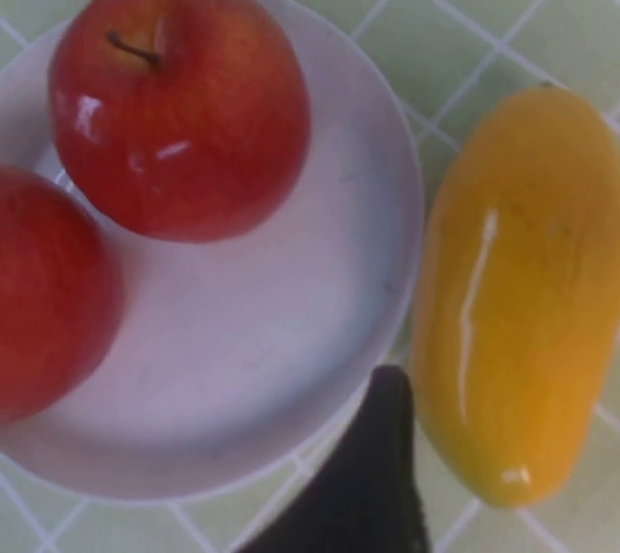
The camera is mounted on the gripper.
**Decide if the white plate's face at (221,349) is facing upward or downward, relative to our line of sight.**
upward

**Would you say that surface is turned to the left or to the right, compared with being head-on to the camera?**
to the left

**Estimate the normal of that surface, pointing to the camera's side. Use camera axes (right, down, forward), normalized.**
x=-0.25, y=-0.28, z=-0.93

